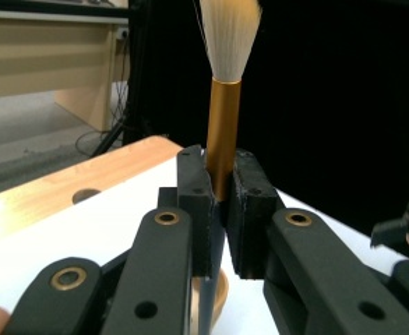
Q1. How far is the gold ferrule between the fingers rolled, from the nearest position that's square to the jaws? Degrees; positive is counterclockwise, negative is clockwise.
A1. -1

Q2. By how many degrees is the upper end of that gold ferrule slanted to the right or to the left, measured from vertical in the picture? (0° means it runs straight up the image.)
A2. 4 deg right

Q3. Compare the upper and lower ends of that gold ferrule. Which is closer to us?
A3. upper

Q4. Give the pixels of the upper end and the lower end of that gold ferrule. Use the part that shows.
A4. (226, 79) and (218, 199)

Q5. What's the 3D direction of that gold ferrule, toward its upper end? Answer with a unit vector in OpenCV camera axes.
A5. (0.04, -0.93, -0.36)

